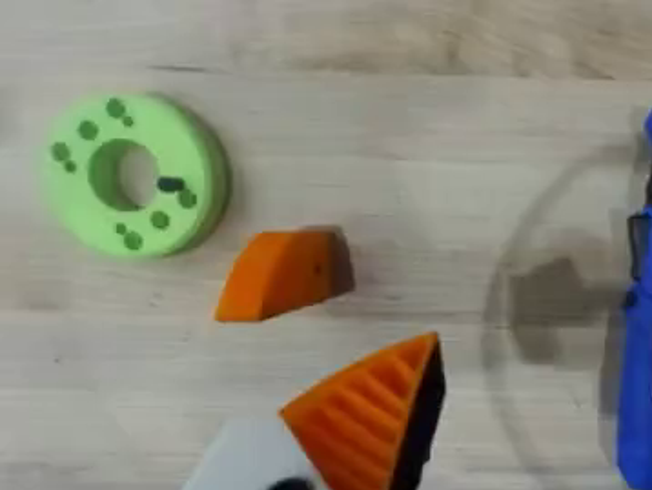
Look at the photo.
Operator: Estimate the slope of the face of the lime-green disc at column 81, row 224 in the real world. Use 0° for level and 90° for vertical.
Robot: 1 degree
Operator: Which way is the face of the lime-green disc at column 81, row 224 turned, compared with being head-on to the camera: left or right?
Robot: left
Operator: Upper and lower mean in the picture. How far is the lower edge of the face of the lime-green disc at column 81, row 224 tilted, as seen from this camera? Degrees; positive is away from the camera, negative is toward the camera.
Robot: 2
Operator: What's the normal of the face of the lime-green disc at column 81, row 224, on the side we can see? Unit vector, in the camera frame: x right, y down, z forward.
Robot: x=-0.36, y=0.03, z=-0.93
